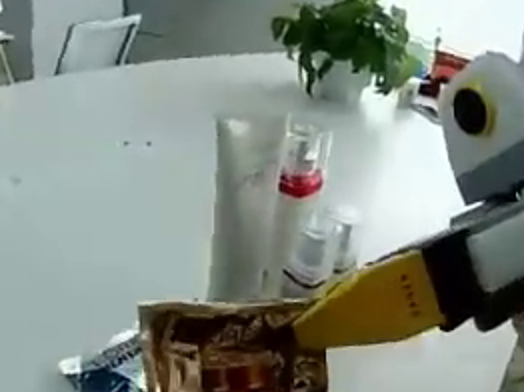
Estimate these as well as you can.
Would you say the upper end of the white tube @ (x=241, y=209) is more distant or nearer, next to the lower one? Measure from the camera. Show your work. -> Ends: upper (x=249, y=115); lower (x=233, y=303)
Axis, lower to upper (right, down, forward): (0.10, -0.89, -0.44)
Result: nearer
